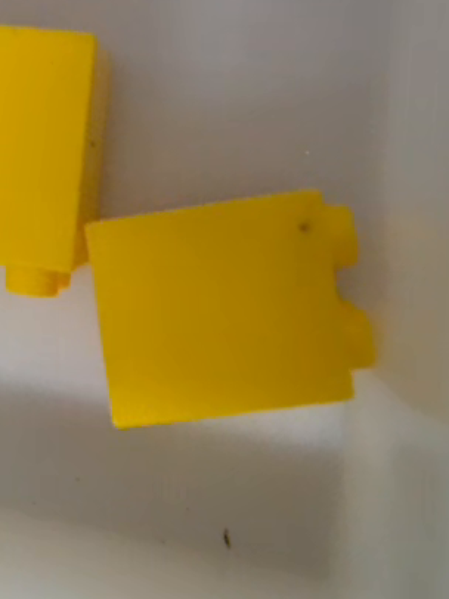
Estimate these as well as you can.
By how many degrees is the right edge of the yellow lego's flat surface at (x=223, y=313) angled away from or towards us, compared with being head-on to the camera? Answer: 1 deg away.
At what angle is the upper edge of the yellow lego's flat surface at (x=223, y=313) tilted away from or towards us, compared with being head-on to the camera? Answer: 6 deg towards.
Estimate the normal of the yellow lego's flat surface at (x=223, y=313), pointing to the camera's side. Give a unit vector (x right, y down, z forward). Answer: x=0.02, y=0.10, z=-0.99
